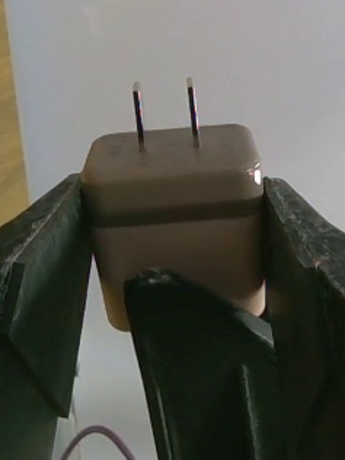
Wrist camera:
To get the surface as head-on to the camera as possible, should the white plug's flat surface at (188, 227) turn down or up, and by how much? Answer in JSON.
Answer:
{"turn": "up", "degrees": 34}
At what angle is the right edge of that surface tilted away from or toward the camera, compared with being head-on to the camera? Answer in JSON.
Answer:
{"direction": "toward", "degrees": 3}
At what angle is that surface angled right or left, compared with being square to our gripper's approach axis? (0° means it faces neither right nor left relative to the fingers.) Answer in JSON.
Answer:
{"direction": "left", "degrees": 1}
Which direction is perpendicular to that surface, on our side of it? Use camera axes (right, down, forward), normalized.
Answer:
[-0.06, 0.57, -0.82]
